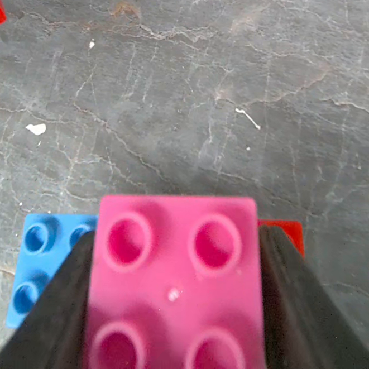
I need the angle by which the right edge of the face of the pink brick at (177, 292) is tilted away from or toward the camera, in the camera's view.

5° toward

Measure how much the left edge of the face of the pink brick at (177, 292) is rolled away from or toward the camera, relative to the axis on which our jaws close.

4° away

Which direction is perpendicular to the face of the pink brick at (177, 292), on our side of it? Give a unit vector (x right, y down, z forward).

x=-0.07, y=-0.15, z=-0.99

